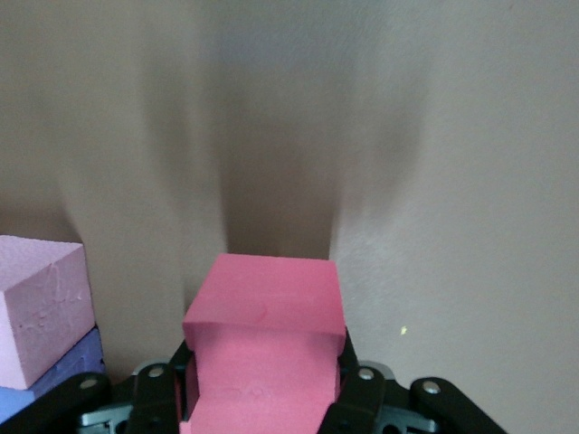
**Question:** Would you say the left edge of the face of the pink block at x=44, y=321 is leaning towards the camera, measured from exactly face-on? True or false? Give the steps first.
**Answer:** Normal (right, down, forward): (0.99, 0.09, -0.11)
Result: True.

